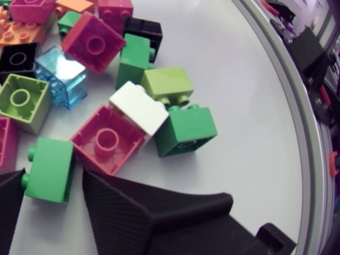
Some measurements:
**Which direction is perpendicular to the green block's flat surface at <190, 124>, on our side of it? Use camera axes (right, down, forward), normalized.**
x=0.38, y=-0.39, z=-0.84

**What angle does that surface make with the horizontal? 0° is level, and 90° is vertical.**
0 degrees

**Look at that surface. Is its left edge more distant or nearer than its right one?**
nearer

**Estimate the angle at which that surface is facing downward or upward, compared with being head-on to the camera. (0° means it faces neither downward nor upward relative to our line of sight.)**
27 degrees up

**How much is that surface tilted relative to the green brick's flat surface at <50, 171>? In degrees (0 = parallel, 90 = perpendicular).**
0 degrees

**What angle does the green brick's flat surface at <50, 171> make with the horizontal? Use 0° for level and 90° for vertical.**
1 degree

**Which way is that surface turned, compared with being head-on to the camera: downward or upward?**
up

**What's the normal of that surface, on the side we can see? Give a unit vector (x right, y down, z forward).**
x=0.38, y=-0.39, z=-0.84

